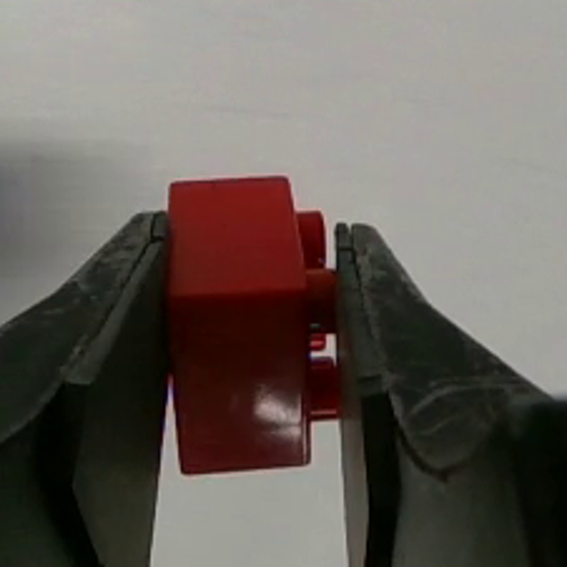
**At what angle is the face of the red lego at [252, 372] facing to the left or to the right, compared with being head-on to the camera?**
5° right.

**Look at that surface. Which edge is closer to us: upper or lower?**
Upper.

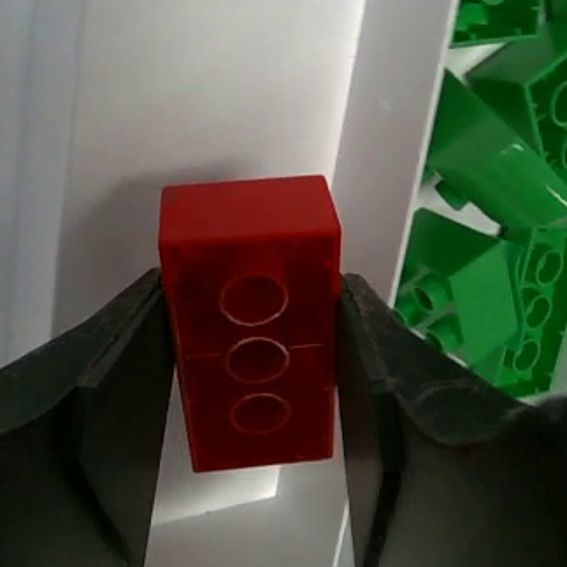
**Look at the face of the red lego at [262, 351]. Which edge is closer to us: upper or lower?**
Upper.

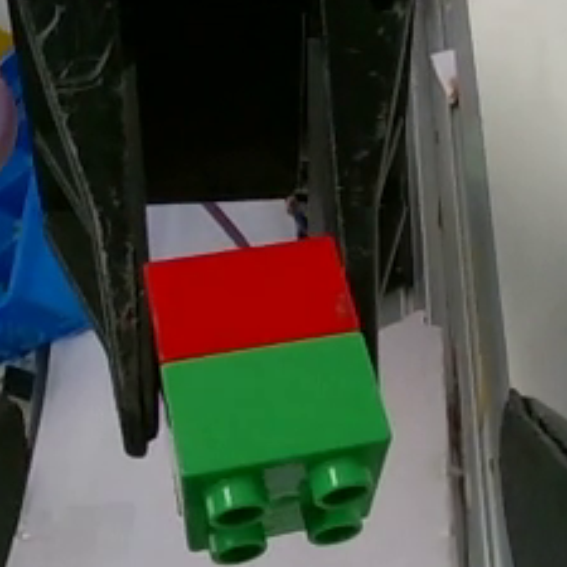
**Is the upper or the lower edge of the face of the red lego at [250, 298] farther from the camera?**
Upper.

